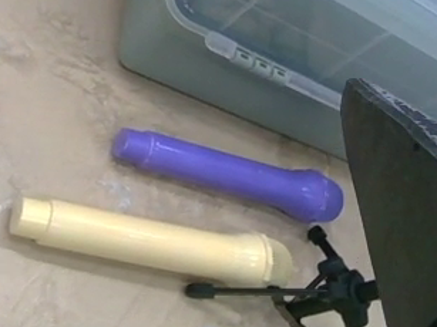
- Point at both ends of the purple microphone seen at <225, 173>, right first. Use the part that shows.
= <342, 206> and <114, 141>
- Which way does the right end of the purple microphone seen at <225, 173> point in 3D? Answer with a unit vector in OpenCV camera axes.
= x=0.82, y=0.23, z=0.52
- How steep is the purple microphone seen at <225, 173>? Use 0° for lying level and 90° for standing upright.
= 3°
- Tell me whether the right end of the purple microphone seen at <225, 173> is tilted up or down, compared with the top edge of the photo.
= Down
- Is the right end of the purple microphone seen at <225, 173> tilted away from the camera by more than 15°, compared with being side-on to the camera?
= Yes
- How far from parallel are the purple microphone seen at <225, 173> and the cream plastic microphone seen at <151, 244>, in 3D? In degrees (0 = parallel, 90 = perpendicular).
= 2°
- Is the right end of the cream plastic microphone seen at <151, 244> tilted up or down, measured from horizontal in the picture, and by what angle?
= 12° down
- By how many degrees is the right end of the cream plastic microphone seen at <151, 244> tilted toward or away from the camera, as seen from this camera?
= 27° away
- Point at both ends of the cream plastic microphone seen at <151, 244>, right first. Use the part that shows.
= <293, 273> and <10, 214>
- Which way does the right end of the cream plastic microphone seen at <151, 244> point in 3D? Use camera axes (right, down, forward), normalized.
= x=0.84, y=0.22, z=0.49
